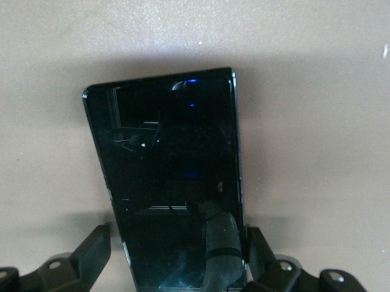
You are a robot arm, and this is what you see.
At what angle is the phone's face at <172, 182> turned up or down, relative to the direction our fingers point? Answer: 13 degrees down
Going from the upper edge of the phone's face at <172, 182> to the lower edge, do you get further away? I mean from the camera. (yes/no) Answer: yes
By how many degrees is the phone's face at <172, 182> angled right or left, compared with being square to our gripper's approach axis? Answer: 2 degrees left
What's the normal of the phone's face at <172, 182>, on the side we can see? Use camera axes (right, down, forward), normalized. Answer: x=-0.03, y=0.33, z=-0.94
